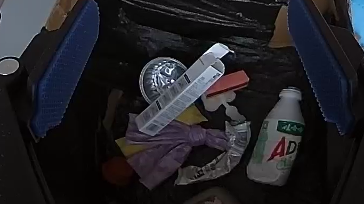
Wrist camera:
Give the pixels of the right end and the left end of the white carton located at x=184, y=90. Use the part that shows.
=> x=227, y=48 and x=139, y=130
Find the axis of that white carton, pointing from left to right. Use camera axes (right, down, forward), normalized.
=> [0.67, -0.67, -0.32]
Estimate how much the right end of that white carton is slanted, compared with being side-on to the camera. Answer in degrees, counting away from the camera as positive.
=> -17
